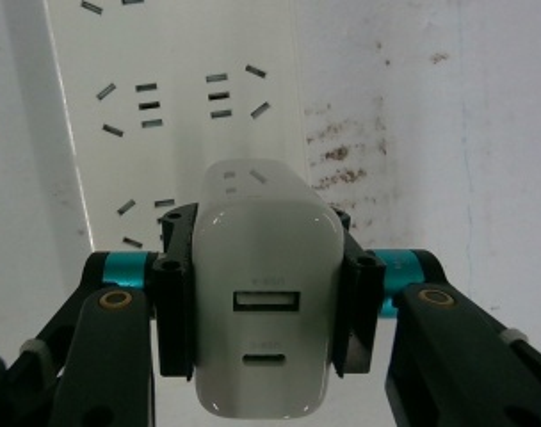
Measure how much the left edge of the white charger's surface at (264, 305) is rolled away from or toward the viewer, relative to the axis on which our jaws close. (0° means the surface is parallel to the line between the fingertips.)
0 degrees
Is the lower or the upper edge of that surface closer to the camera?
the upper edge
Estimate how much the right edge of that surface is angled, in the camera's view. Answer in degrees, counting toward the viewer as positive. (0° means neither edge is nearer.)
-9
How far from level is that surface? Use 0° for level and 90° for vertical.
7 degrees
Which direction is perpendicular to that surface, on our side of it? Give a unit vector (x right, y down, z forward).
x=0.16, y=0.28, z=-0.95
